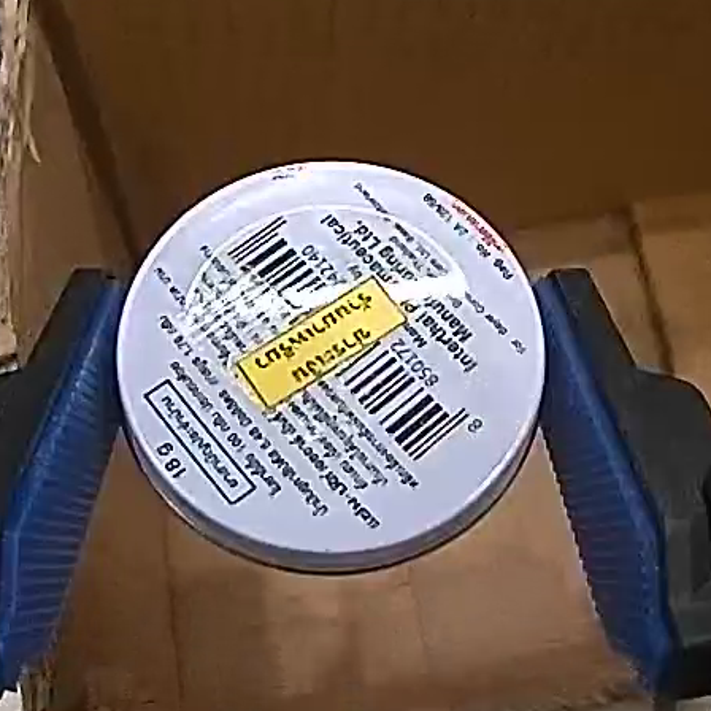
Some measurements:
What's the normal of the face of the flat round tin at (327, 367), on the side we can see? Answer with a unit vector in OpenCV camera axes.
[0.01, -0.33, -0.94]

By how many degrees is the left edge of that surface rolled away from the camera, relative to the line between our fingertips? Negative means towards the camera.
2

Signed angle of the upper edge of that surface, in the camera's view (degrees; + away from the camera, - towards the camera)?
18

